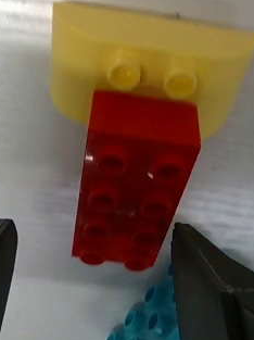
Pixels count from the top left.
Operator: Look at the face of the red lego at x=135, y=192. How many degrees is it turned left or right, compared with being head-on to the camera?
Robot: Left by 3 deg
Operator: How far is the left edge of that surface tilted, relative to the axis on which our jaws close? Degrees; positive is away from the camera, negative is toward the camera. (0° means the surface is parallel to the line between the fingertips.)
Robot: 5
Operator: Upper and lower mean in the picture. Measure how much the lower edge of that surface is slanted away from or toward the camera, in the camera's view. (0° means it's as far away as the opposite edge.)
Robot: Away by 43 deg
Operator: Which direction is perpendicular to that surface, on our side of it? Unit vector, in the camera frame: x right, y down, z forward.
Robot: x=-0.05, y=0.65, z=-0.76
